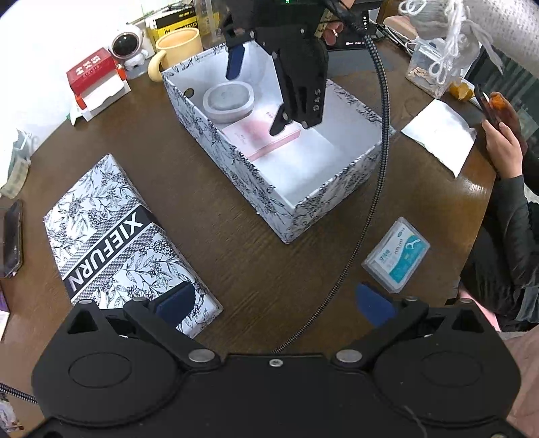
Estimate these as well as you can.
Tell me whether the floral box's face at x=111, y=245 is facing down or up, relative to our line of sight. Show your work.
Normal (right, down, forward): x=-0.01, y=-0.39, z=-0.92
Result: up
